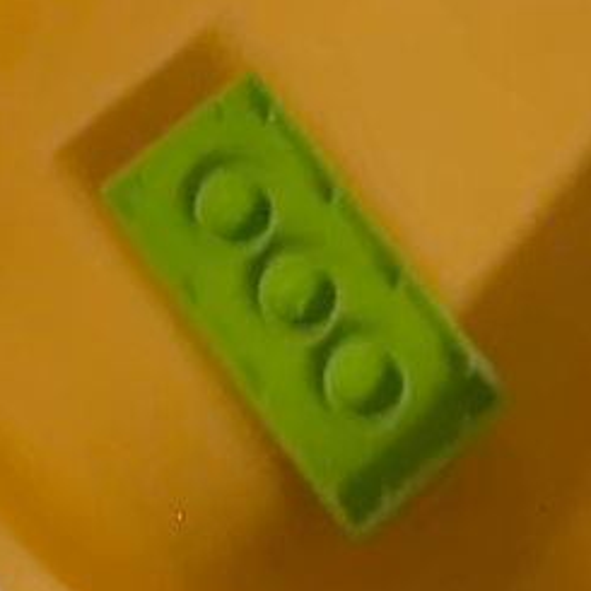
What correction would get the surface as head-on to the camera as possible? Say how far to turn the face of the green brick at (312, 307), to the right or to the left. Turn it 6 deg left
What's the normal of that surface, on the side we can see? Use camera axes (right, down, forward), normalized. [0.09, -0.17, -0.98]
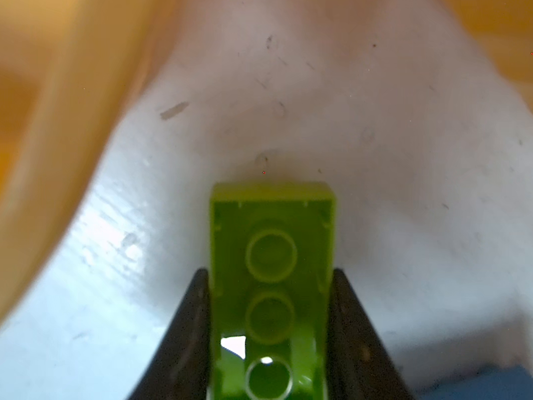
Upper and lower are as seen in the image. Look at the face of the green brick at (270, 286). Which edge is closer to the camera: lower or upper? Upper
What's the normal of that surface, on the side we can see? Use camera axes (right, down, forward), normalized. [0.03, 0.31, -0.95]
